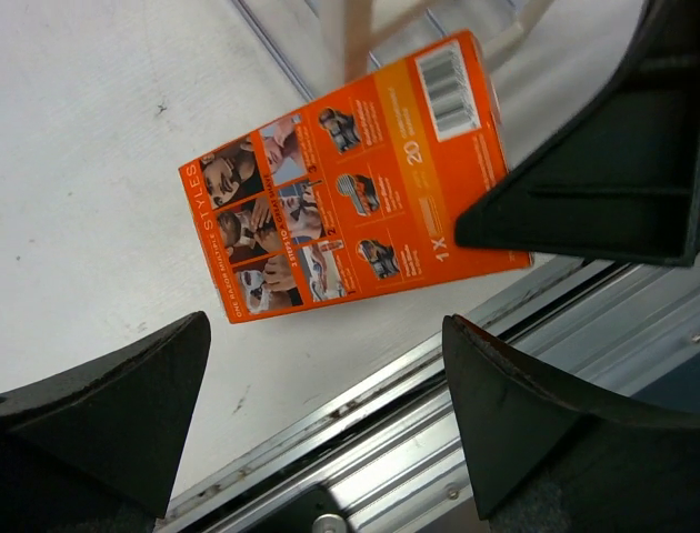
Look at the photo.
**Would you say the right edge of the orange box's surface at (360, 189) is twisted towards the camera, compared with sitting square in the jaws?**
yep

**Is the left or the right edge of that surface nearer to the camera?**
the right edge

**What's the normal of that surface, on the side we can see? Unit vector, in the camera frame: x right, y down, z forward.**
(-0.43, 0.21, -0.88)

